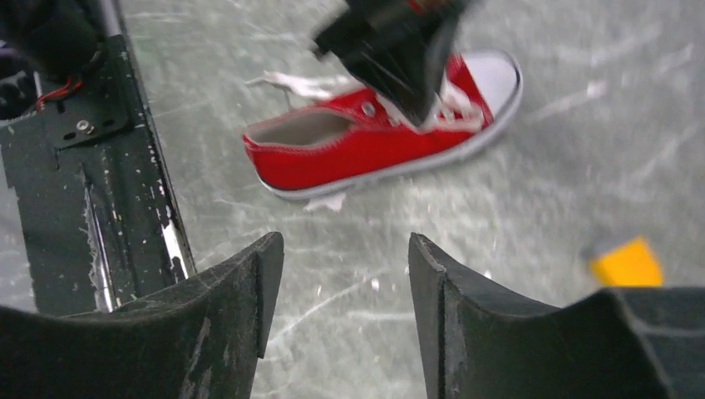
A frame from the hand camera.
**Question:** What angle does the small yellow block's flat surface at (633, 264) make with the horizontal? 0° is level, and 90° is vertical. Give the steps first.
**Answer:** Normal (right, down, forward): [-0.01, -0.26, -0.97]
Up: [0.00, -0.30, -0.95]
Result: 3 deg

